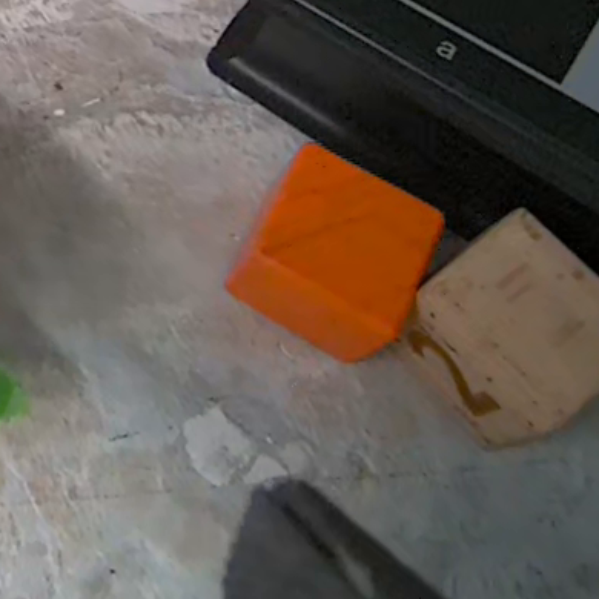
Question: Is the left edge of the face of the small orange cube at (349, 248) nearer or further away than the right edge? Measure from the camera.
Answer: nearer

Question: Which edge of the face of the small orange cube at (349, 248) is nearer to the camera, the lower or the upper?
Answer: lower

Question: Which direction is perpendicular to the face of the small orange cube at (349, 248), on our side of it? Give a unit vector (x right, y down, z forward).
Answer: (0.24, -0.25, -0.94)

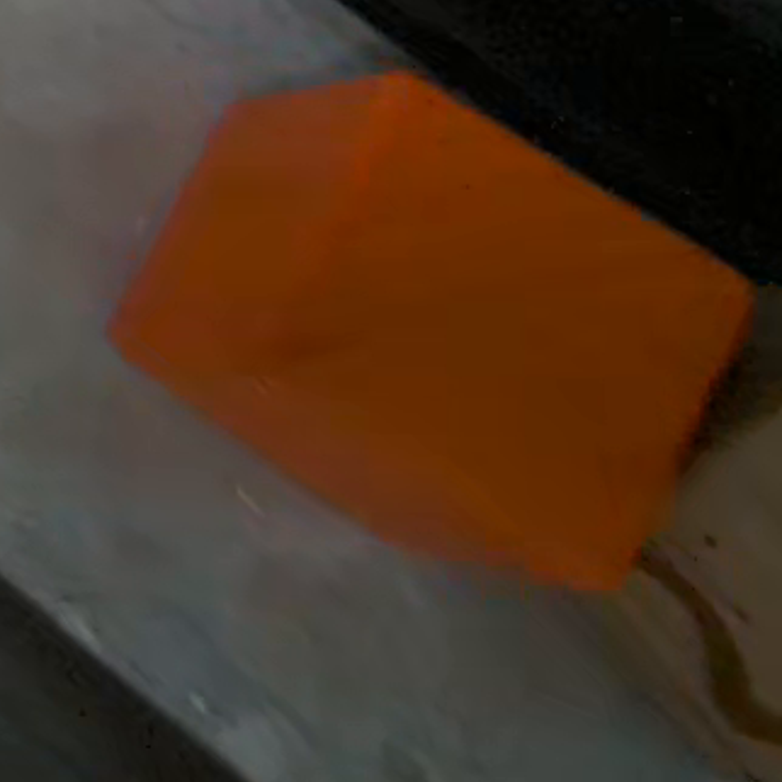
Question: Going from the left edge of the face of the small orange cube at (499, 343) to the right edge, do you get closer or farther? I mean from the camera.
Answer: farther

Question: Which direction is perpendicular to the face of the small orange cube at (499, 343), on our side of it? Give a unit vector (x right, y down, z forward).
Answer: (0.45, -0.03, -0.89)

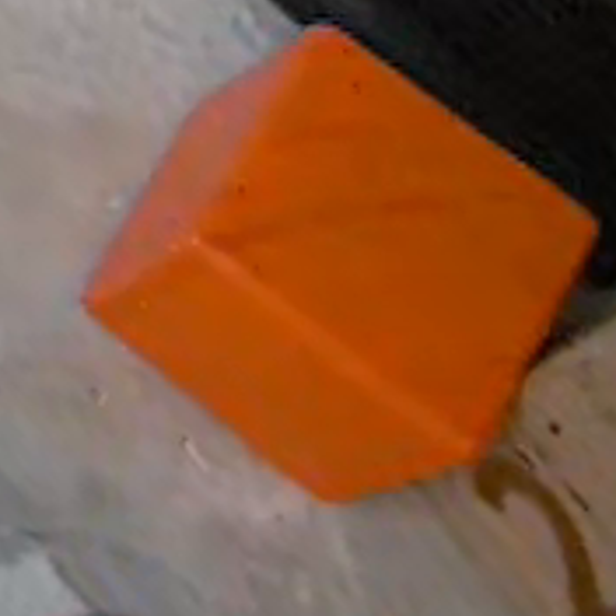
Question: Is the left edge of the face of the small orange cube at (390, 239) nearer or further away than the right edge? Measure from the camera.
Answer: nearer

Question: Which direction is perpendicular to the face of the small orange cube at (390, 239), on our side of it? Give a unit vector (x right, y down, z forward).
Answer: (0.39, -0.24, -0.89)

